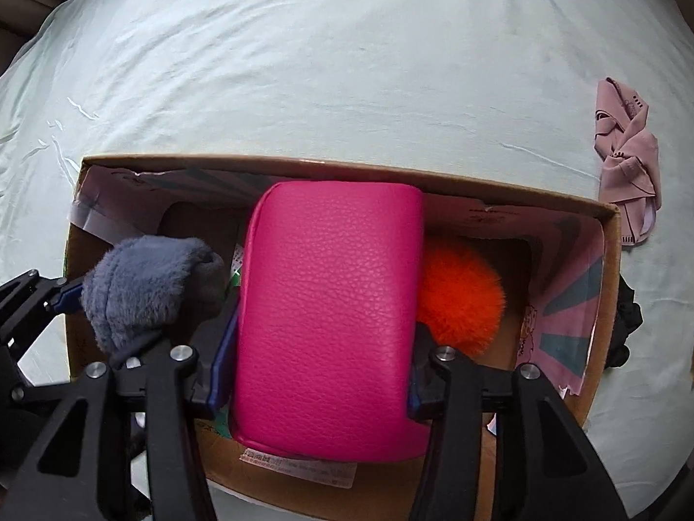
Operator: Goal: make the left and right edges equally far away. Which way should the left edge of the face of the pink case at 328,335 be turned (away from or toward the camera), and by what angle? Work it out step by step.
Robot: Normal (right, down, forward): x=-0.05, y=-0.23, z=-0.97
Result: turn it toward the camera by 6 degrees
